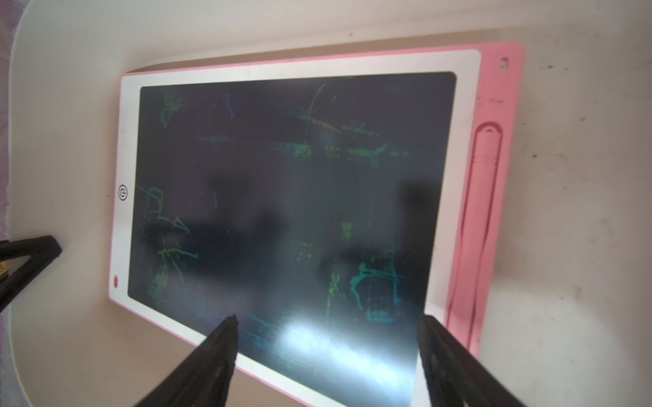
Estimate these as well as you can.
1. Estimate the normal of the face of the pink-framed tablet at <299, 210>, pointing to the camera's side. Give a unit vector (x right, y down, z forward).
x=-0.33, y=0.03, z=-0.94
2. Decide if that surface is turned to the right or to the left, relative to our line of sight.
to the left
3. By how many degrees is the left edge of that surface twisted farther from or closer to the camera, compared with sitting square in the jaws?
farther from the camera by 19°
